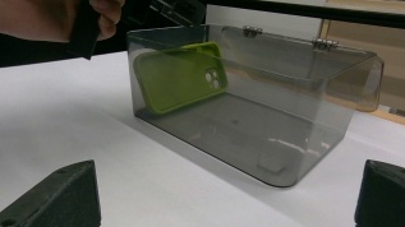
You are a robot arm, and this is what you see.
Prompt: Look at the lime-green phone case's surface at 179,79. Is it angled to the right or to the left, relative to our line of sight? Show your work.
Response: Normal (right, down, forward): x=-0.67, y=0.29, z=-0.69
Result: To the left

